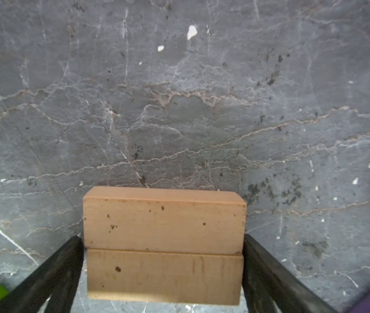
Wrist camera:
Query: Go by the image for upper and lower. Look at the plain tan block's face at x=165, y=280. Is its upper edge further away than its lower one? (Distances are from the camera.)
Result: nope
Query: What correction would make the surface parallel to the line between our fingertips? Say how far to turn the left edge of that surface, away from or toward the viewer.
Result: turn it toward the viewer by 2 degrees
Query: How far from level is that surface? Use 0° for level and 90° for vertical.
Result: 0 degrees
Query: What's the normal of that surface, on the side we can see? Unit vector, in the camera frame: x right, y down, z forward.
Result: x=0.12, y=0.16, z=-0.98
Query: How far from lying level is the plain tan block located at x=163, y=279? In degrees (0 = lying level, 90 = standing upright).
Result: 0 degrees
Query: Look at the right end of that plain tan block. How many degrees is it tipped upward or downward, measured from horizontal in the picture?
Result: down by 1 degree
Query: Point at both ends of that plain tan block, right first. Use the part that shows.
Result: x=247, y=281 and x=81, y=276
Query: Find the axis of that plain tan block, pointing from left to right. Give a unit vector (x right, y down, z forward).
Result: x=0.99, y=0.01, z=0.13
